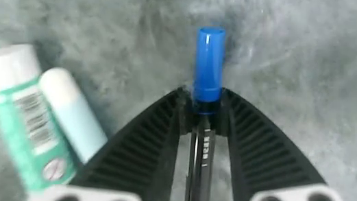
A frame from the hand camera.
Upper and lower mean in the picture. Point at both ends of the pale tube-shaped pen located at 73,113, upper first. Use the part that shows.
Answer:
48,69 and 97,155
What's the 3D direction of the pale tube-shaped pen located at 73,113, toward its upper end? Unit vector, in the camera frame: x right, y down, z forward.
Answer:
x=-0.36, y=-0.83, z=-0.43
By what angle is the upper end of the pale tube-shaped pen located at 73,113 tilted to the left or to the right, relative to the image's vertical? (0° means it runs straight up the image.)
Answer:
left by 30°
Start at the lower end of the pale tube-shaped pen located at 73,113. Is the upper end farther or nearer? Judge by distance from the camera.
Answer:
nearer
